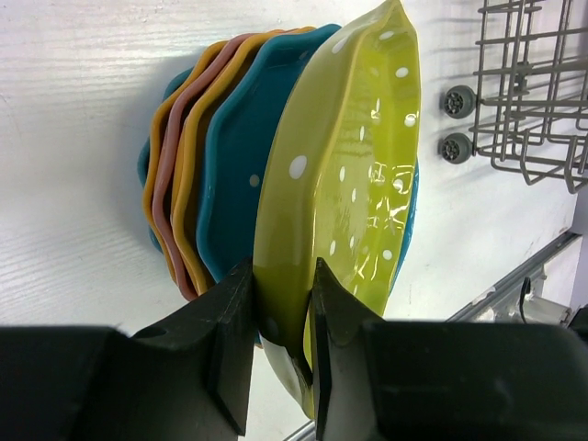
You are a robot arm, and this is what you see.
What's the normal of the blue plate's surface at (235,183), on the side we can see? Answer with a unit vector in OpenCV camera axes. x=0.55, y=0.16, z=-0.82
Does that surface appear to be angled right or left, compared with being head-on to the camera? right
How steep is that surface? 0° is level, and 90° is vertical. 6°
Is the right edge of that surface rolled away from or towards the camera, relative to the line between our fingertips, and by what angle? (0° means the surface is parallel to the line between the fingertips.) away from the camera by 34°
